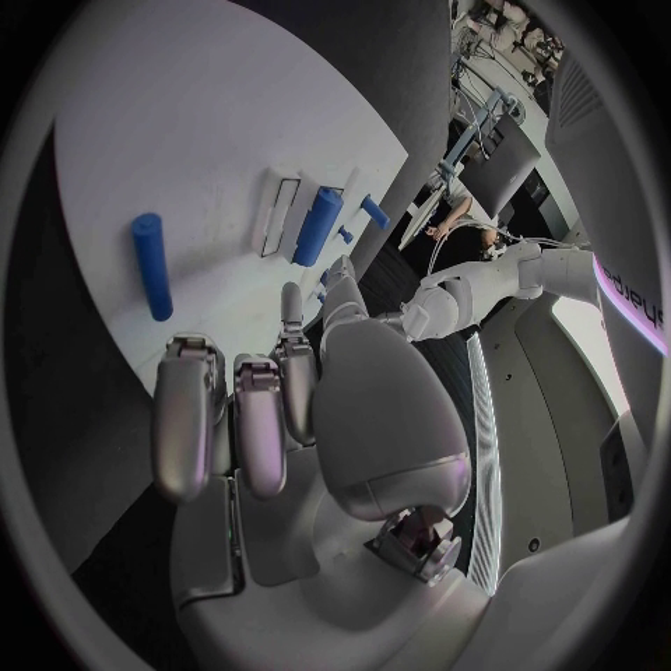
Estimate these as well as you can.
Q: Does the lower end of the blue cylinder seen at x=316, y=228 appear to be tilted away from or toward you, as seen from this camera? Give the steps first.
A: Ends: lower x=300, y=266; upper x=334, y=191
Axis, upper to lower (right, down, forward): [-0.50, 0.54, 0.68]
Result: away
